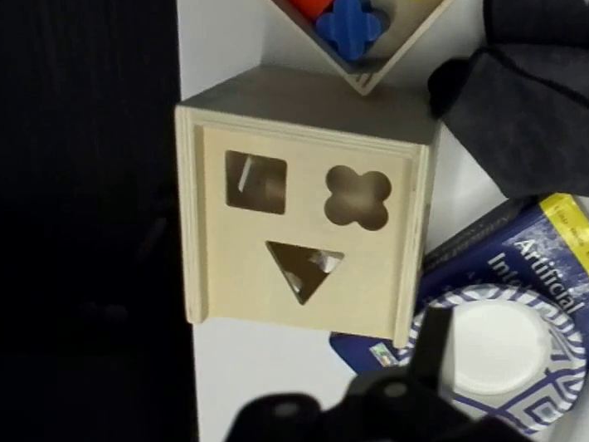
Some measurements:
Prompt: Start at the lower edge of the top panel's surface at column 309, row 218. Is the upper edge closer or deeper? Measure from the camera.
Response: Closer

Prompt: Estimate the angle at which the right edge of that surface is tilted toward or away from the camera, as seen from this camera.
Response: Toward by 17°

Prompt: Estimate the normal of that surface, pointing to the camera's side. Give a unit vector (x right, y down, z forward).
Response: [-0.29, 0.37, -0.88]

